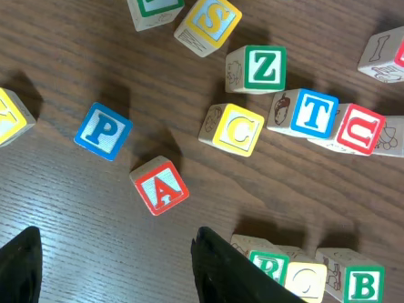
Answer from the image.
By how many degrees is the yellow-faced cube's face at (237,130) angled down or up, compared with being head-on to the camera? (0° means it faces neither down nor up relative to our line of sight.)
3° down
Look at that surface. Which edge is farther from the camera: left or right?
Right
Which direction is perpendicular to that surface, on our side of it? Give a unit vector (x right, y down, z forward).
[0.33, 0.12, -0.94]
